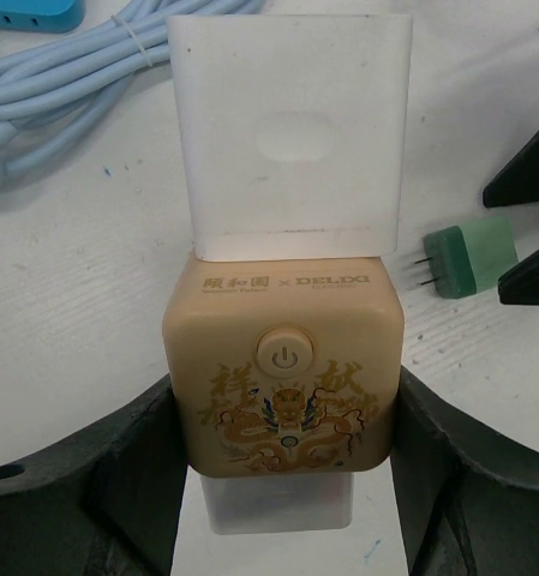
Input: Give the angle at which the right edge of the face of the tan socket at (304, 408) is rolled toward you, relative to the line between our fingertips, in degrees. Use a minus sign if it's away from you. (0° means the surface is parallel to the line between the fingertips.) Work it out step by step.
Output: Normal (right, down, forward): [-0.04, 0.42, -0.90]
Line between the fingertips: [1.00, 0.00, -0.09]
Result: -2
